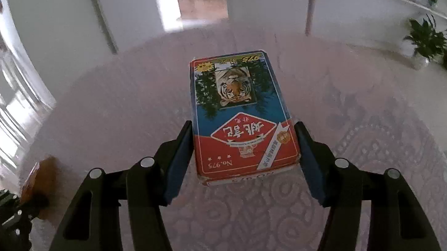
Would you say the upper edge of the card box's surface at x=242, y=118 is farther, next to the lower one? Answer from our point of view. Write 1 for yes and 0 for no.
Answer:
1
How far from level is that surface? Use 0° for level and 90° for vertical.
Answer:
10 deg
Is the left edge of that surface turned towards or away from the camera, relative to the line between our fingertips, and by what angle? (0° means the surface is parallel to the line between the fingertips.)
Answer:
Away by 2 deg
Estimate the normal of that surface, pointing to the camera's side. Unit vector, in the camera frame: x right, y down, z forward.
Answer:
(-0.13, -0.37, -0.92)
